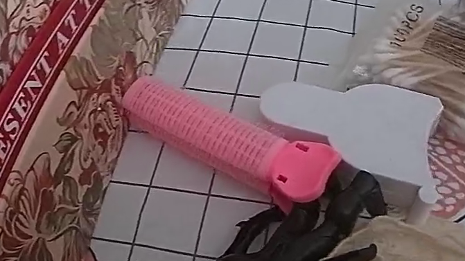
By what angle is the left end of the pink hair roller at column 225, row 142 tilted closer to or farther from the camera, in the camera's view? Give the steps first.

Ends: left column 126, row 91; right column 326, row 191
Axis, right to left (right, down, forward): x=-0.83, y=-0.40, z=0.40
Result: Farther by 25 deg

